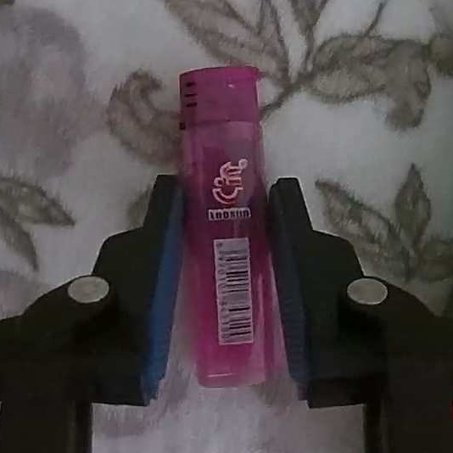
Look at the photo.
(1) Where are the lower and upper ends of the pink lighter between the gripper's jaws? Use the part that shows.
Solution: column 237, row 387 and column 216, row 67
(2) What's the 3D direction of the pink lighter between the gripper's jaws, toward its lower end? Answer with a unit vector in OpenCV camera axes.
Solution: [0.06, 1.00, 0.06]
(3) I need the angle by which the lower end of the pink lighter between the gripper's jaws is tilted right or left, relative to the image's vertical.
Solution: Right by 4°.
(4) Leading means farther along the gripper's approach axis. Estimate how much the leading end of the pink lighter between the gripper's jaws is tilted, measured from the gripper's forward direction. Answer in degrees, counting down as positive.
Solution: -60
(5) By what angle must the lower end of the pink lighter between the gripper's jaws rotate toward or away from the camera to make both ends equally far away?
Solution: Turn it toward the camera by 4°.
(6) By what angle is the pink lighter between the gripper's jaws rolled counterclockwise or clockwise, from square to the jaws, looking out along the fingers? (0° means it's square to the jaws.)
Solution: Counterclockwise by 4°.
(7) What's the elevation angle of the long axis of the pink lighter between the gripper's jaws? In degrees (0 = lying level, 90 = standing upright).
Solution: 0°.
